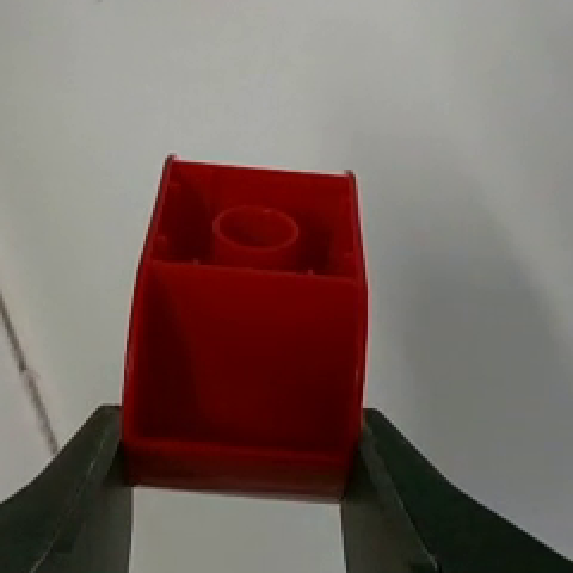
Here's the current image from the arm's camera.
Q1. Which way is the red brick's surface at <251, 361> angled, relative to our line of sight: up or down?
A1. Down.

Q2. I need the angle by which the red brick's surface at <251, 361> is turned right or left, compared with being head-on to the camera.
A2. Left by 3 deg.

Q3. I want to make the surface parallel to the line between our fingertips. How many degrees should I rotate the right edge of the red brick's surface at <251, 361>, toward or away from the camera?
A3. Turn it away from the camera by 3 deg.

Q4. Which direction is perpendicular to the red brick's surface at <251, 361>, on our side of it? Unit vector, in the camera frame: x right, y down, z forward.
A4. x=-0.01, y=0.11, z=-0.99

